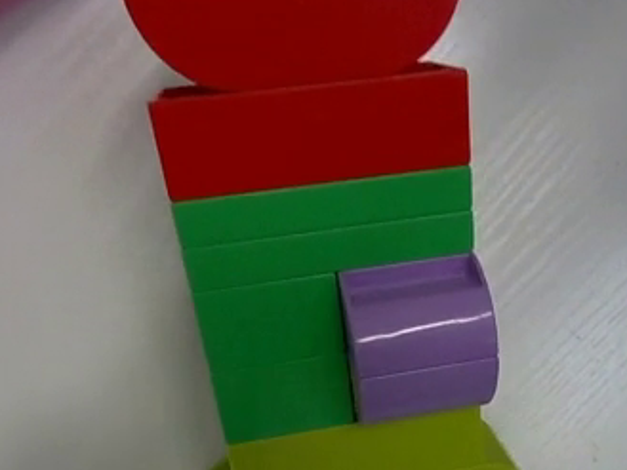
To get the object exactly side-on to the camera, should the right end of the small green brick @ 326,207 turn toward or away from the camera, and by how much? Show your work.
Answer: Ends: right 472,188; left 176,228
Axis, left to right (right, down, forward): (0.99, -0.15, 0.08)
Result: turn it toward the camera by 6 deg
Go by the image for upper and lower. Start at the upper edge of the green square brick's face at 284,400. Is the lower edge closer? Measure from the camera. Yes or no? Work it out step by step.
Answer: Normal (right, down, forward): (0.08, 0.26, -0.96)
Result: no
